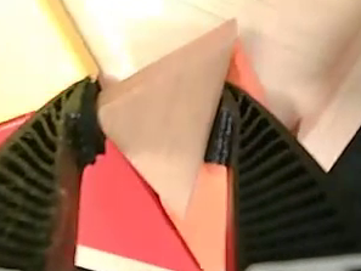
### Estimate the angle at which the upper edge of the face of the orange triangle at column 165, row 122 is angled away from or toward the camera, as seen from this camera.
Toward the camera by 31°.

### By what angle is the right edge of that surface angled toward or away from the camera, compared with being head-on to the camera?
Away from the camera by 2°.

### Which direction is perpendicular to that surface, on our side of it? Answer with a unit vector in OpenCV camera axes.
x=0.05, y=0.53, z=-0.85

